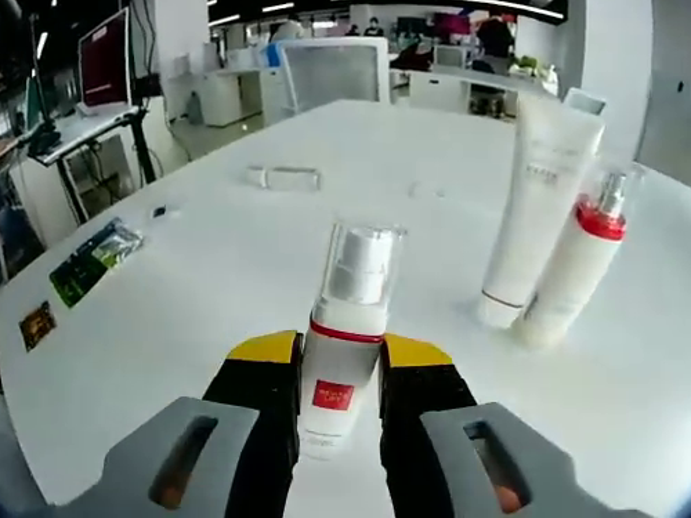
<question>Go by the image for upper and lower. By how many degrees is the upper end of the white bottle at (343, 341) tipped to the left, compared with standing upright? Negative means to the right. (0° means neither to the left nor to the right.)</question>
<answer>-15</answer>
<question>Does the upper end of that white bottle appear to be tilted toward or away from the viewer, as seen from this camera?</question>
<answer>toward the viewer</answer>
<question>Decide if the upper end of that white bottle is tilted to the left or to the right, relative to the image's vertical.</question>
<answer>to the right</answer>
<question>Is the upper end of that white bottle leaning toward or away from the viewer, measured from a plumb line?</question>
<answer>away from the viewer</answer>
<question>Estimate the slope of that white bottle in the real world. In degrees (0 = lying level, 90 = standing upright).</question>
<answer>58°</answer>
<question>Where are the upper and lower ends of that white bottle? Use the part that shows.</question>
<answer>(369, 223) and (314, 456)</answer>
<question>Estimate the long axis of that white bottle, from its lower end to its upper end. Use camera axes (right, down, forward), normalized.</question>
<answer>[0.19, -0.96, -0.21]</answer>
